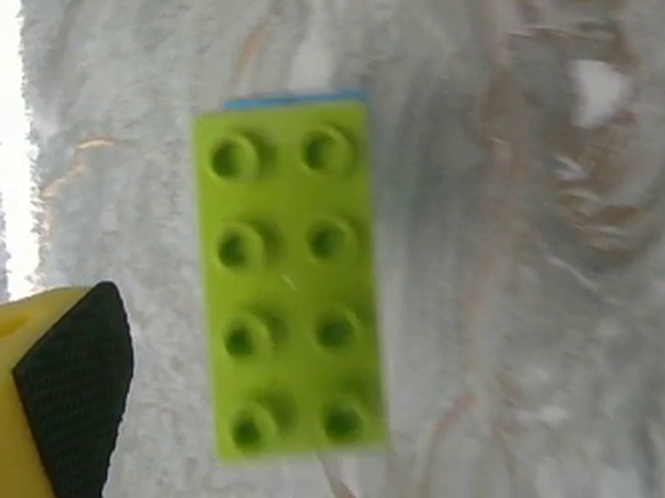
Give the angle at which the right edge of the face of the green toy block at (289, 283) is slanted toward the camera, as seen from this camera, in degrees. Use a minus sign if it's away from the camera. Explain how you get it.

Normal (right, down, forward): x=-0.01, y=0.21, z=-0.98
Result: 4

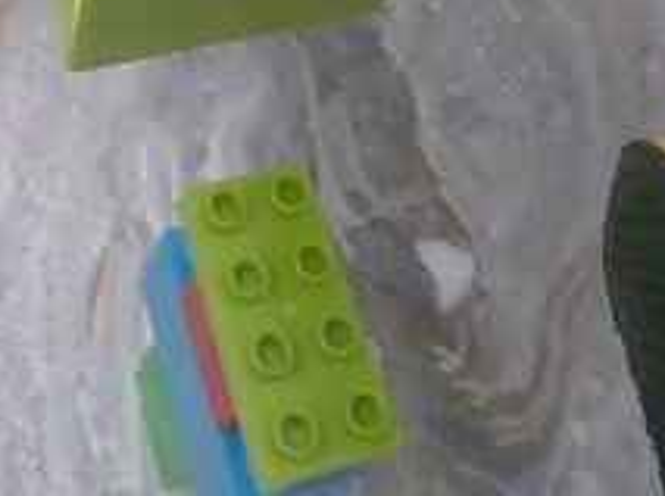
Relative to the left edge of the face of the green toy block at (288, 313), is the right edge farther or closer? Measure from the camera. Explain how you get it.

Normal (right, down, forward): x=0.26, y=-0.33, z=-0.91
Result: Farther

